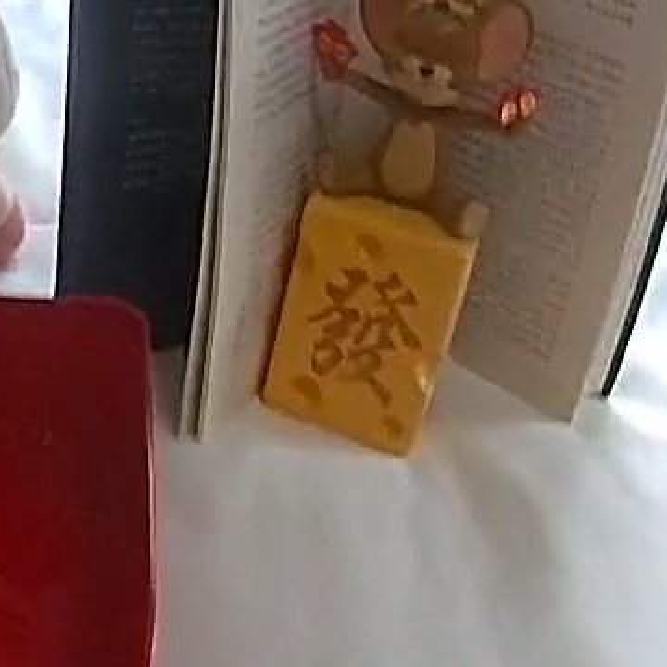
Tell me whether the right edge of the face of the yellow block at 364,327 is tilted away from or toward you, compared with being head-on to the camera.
toward
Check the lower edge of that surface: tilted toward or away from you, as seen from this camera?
away
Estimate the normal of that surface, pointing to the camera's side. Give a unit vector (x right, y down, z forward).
[-0.22, 0.40, -0.89]
